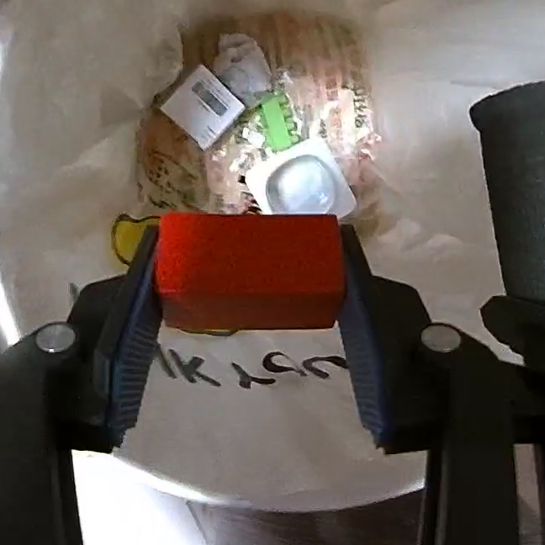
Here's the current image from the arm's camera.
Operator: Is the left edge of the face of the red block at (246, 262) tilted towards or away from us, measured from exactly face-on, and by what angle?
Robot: 0 deg
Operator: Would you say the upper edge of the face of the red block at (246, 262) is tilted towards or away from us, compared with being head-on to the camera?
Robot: away
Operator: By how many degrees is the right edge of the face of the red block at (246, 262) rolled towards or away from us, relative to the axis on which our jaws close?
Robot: 0 deg
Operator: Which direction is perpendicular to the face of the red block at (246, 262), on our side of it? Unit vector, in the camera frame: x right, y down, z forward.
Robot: (0.04, -0.39, -0.92)
